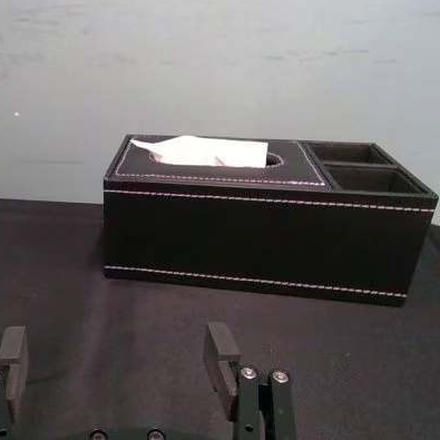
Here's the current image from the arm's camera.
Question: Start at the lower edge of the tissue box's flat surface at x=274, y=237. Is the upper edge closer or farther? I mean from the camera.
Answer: Closer

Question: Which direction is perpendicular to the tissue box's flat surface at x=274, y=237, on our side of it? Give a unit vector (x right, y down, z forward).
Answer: (0.03, 0.47, -0.88)

